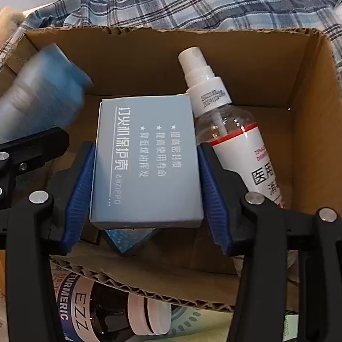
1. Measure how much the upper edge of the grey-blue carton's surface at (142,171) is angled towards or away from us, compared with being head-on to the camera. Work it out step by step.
Normal (right, down, forward): (-0.02, -0.32, -0.95)
Result: 19° away.
